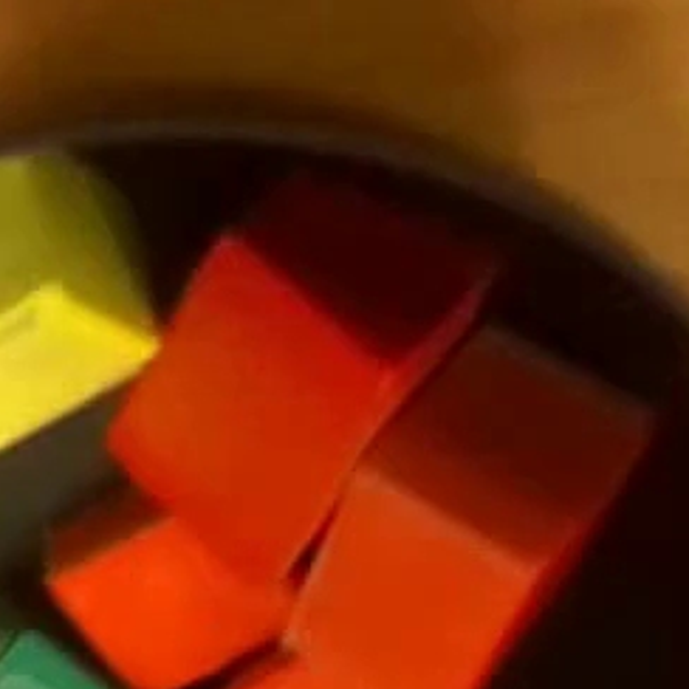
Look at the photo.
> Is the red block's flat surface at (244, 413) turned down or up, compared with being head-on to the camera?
Down
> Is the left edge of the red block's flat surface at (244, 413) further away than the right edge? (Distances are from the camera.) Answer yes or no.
Yes
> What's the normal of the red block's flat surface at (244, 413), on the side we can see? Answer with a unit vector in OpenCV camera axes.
[-0.39, 0.29, -0.87]
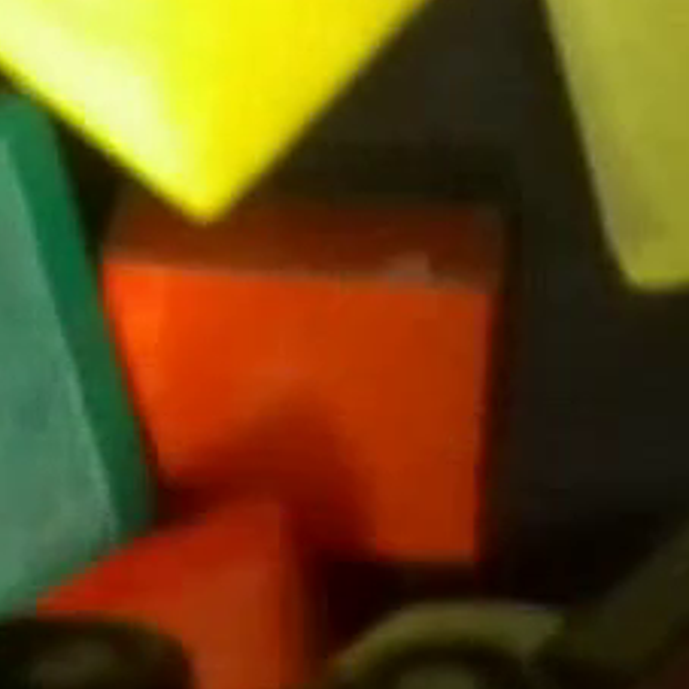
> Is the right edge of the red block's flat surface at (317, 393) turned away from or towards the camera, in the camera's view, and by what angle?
5° towards the camera
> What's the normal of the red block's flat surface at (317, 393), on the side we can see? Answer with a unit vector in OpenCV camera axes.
[-0.07, 0.43, -0.90]
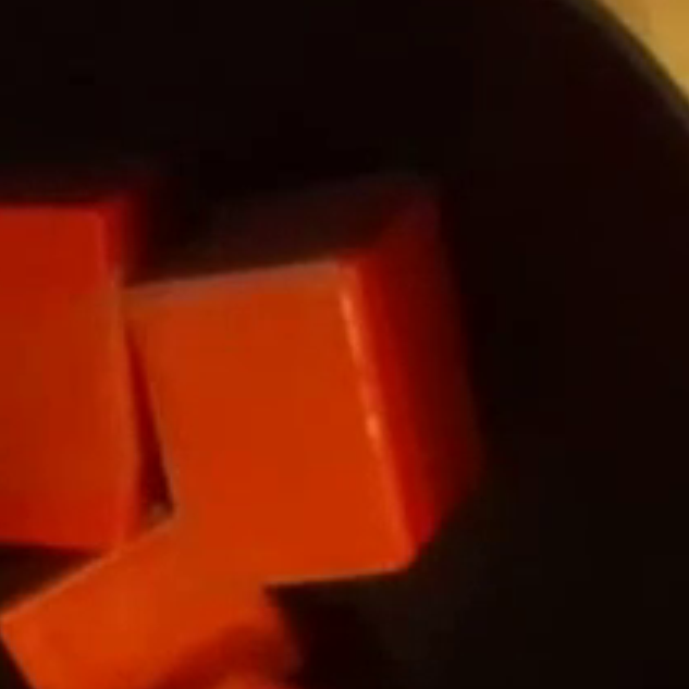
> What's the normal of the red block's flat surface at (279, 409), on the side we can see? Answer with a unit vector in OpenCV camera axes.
[-0.32, 0.41, -0.85]
